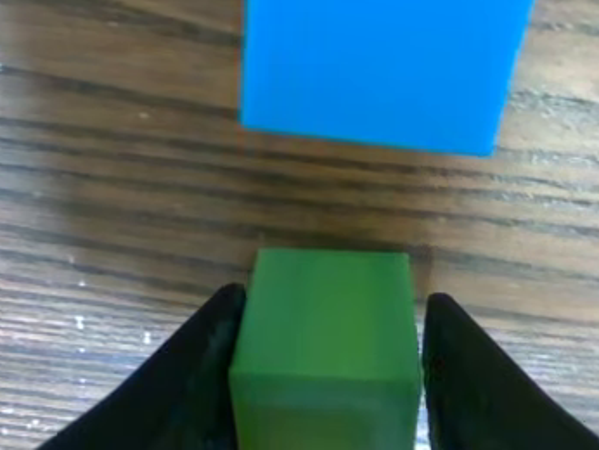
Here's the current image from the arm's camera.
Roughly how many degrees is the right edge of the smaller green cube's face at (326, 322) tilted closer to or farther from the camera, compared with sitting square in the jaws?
0°
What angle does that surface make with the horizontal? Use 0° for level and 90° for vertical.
85°
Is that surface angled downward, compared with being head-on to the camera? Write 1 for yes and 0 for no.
0
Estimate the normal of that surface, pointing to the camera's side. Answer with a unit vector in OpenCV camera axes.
x=-0.01, y=-0.76, z=-0.65
